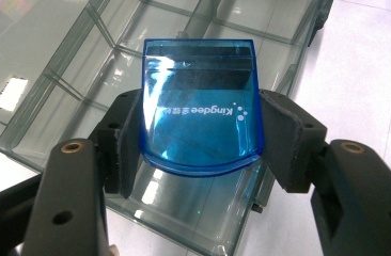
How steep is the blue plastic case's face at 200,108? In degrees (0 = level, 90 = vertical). 6°
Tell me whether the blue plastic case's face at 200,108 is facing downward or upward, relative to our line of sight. up
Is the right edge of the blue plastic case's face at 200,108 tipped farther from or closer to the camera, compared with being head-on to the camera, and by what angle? farther by 2°
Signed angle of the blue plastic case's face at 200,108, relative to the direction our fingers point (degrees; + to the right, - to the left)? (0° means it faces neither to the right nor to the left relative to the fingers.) -2
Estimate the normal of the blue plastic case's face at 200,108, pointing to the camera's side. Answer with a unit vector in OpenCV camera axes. [0.02, -0.20, -0.98]
